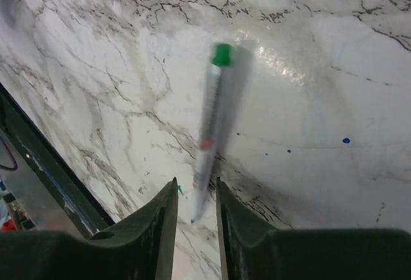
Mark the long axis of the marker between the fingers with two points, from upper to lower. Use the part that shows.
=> (222,43) and (195,223)
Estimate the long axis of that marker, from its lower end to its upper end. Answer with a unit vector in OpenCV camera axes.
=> (0.12, -0.84, -0.54)
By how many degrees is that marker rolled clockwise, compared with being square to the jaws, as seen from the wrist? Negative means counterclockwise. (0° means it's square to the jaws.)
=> 8
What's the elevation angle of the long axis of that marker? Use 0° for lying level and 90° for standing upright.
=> 0°
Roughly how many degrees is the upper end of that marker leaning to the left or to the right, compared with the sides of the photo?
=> right by 8°
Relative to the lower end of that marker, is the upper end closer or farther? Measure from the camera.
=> closer
